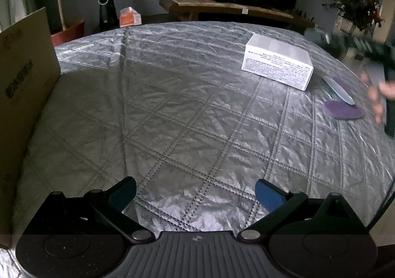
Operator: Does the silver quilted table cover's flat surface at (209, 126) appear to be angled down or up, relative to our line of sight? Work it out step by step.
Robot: Normal (right, down, forward): (0.06, -0.64, -0.77)
Result: up
